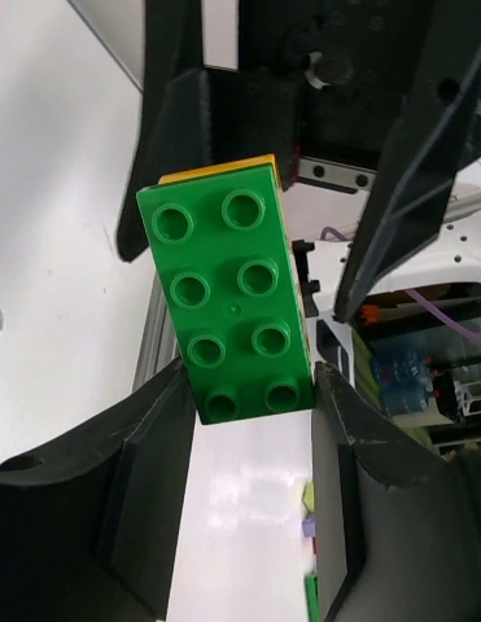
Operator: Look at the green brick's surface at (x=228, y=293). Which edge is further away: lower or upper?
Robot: The lower edge.
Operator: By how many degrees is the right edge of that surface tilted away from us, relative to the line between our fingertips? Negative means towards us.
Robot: 2
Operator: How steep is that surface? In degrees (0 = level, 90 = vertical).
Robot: 72 degrees.
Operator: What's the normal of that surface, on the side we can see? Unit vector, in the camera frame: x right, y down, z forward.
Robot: (-0.03, 0.33, -0.94)
